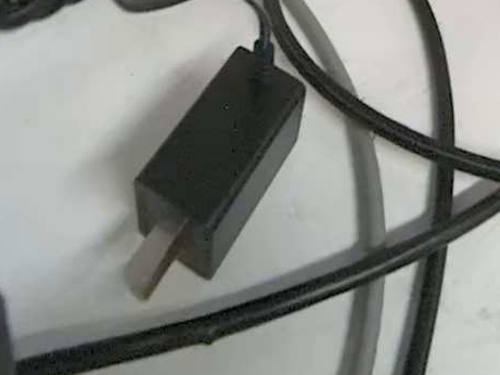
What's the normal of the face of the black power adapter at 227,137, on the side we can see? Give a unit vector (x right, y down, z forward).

x=0.07, y=-0.44, z=-0.89

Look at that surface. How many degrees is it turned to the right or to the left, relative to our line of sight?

3 degrees to the right

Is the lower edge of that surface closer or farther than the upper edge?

closer

